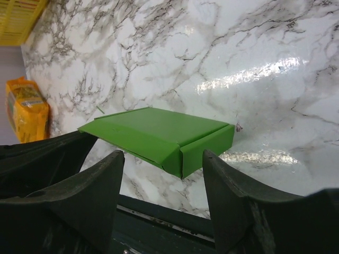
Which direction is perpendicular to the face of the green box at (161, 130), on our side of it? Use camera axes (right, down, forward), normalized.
(-0.02, -0.95, -0.31)

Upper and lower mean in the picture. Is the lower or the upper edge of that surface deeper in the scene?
Upper

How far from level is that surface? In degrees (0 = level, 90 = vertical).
85 degrees

